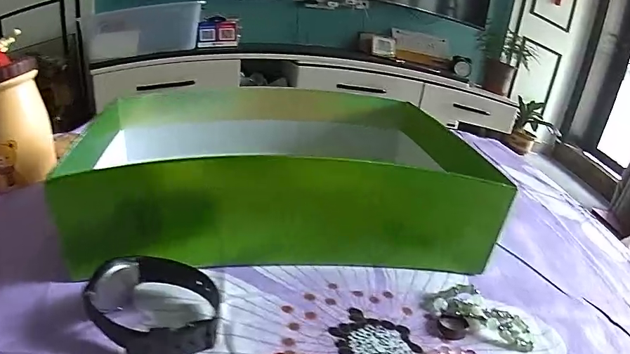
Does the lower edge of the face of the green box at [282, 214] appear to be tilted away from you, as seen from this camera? yes
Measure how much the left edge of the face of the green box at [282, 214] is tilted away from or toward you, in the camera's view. toward me by 8°
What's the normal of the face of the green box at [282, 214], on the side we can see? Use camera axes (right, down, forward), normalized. x=0.17, y=0.41, z=-0.89
